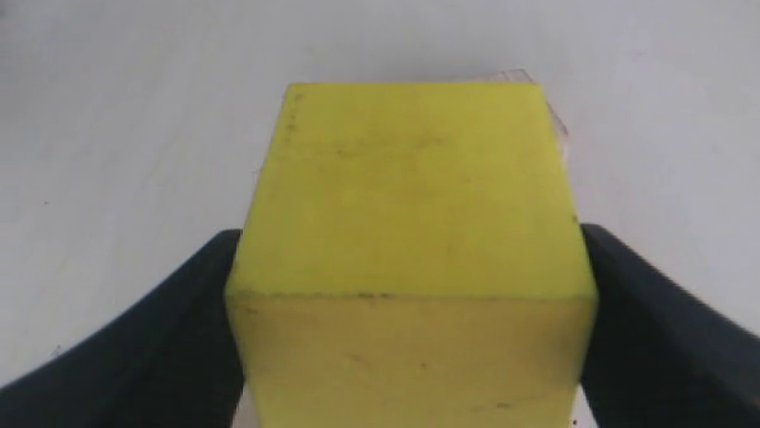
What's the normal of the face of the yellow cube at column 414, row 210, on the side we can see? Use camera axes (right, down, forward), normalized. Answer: [-0.02, -0.72, -0.70]
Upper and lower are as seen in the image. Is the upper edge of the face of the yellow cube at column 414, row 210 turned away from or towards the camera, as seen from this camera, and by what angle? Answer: 46 degrees away from the camera
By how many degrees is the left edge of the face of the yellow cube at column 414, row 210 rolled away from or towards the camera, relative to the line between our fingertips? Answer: 1 degree away from the camera
